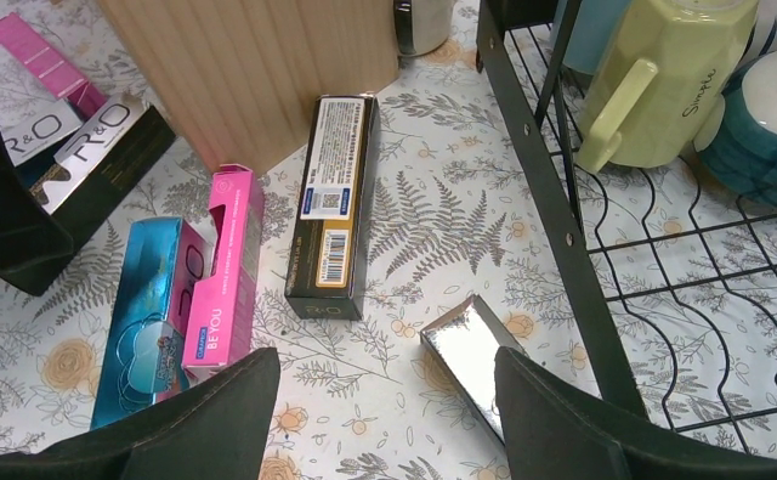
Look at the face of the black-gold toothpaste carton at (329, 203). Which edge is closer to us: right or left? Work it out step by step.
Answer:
Normal (right, down, forward): x=-0.07, y=-0.51, z=-0.85
Result: Right.
